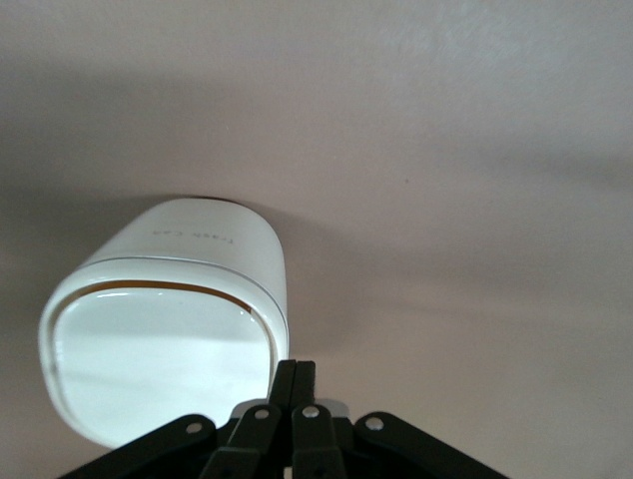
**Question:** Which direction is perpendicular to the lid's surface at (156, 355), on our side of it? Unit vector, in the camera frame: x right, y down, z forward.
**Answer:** [0.05, 0.39, -0.92]

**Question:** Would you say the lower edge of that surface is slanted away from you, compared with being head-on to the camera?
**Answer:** Yes.

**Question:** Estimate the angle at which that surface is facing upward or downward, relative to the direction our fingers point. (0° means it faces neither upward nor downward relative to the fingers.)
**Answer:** 16 degrees down.

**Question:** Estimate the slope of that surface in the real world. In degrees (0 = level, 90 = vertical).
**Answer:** 1 degree.

